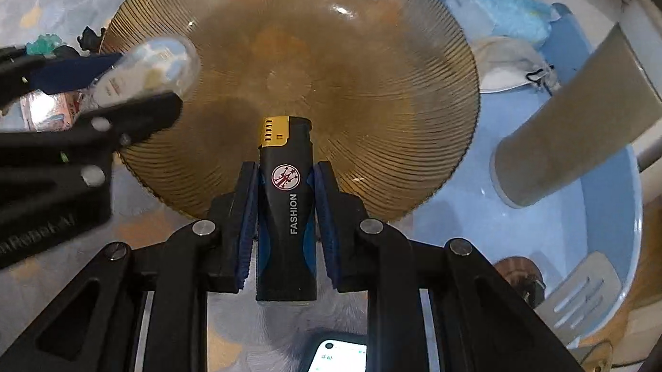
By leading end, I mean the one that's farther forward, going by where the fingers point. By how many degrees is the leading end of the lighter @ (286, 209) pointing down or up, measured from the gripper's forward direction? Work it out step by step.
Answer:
Ends: upper (285, 115); lower (287, 302)
Axis, lower to upper (right, down, forward): (-0.08, -0.95, 0.31)
Fingers: (-0.15, -0.54, 0.83)
Result: up by 39 deg
